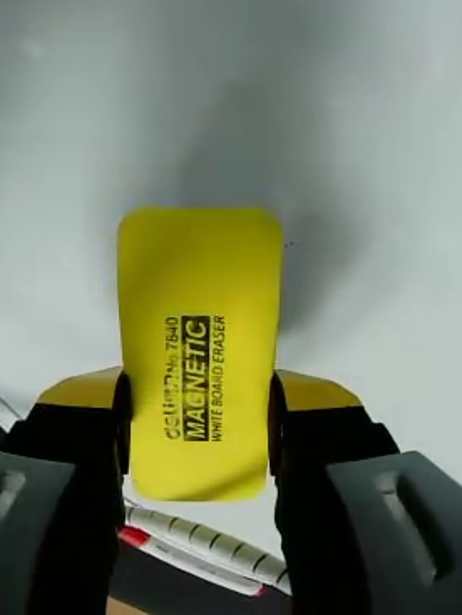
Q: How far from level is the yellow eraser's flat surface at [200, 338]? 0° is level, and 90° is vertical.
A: 3°
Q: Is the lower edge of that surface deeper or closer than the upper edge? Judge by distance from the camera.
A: Deeper
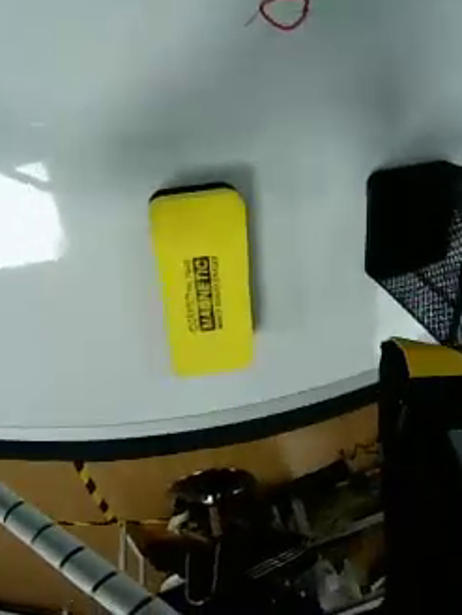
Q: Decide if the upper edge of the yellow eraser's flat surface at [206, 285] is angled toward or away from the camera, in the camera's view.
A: Toward
